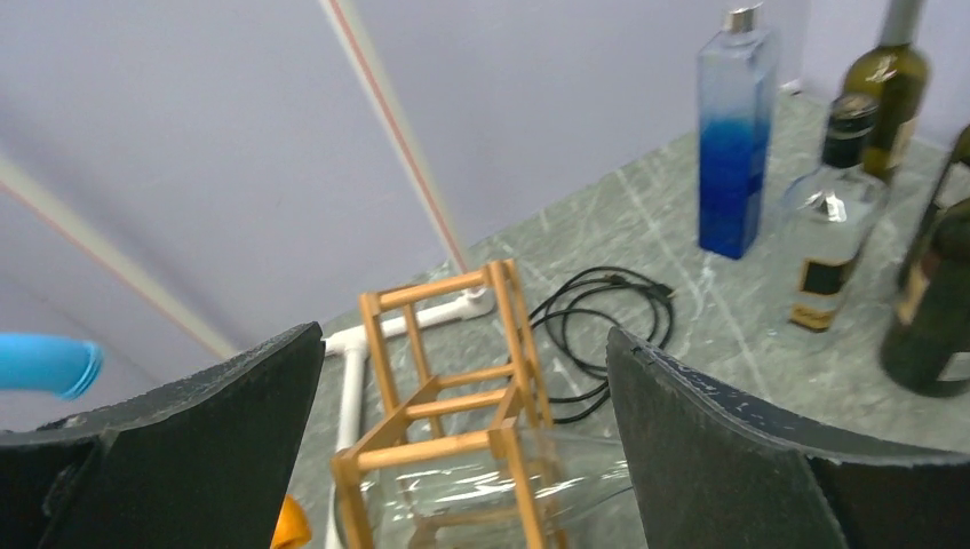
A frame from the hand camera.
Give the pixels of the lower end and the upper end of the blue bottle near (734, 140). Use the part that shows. (729, 258) and (740, 7)
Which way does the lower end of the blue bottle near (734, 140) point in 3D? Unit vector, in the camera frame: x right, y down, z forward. [0.30, 0.68, 0.67]
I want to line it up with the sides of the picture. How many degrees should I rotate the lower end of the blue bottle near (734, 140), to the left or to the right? turn it to the right by 3 degrees
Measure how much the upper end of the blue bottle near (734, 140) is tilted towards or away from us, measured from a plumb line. away from us by 1 degree
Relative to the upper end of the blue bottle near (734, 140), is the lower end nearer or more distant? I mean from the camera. more distant
